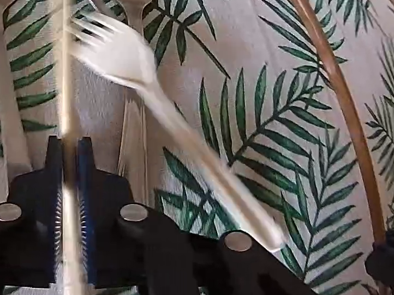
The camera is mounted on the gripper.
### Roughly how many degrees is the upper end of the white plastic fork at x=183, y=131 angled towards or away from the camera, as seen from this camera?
Towards the camera by 10°.

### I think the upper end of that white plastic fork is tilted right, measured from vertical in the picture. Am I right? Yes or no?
No.

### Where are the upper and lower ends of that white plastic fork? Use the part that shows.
x=83, y=13 and x=276, y=252

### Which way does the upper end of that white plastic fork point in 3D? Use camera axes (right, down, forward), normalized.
(-0.62, -0.76, -0.20)

